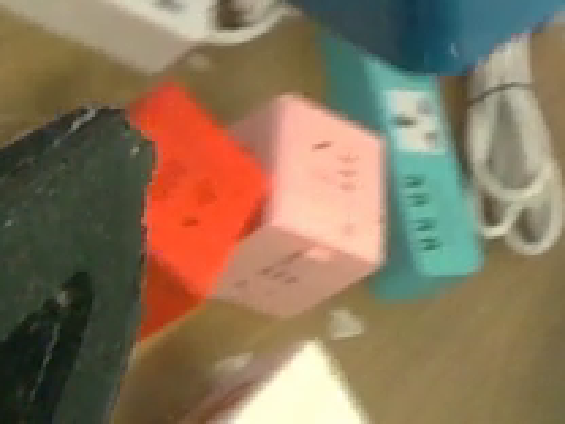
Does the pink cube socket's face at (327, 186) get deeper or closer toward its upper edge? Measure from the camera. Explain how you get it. Normal (right, down, forward): (0.64, -0.35, -0.68)
Result: Deeper
